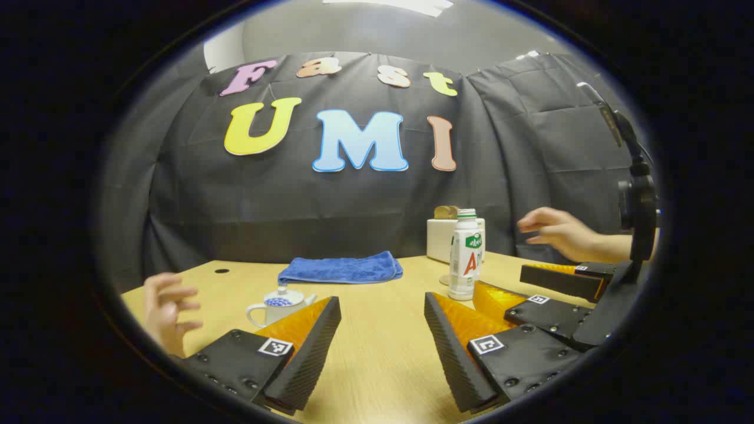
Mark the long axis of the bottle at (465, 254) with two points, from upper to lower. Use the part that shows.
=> (467, 208) and (459, 300)
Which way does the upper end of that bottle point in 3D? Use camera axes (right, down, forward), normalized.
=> x=-0.01, y=-1.00, z=0.02
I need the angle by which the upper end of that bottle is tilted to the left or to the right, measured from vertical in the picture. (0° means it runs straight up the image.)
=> Right by 5°.
